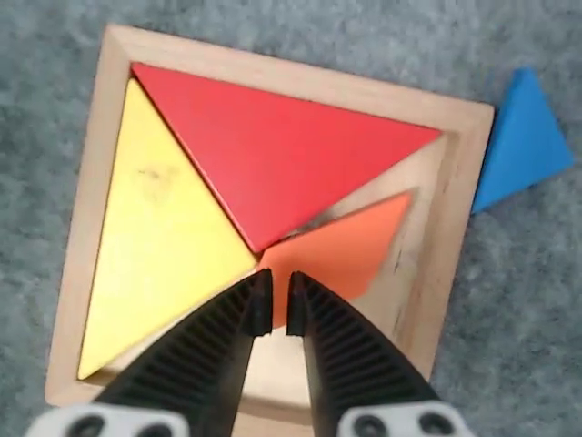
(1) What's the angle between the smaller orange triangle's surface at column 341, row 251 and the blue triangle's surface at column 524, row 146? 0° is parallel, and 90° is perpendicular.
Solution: 4°
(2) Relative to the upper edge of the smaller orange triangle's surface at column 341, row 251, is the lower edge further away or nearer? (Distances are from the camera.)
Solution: further away
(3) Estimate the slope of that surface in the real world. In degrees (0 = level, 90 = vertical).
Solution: 3°
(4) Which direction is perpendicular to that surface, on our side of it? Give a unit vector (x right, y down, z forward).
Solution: [0.02, 0.13, -0.99]
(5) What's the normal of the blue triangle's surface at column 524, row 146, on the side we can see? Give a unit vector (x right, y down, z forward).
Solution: [-0.03, 0.09, -1.00]
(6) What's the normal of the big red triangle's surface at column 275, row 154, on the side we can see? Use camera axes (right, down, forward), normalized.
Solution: [-0.01, 0.06, -1.00]
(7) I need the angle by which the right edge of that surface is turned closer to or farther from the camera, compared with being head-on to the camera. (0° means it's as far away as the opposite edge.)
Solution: 3° closer to the camera
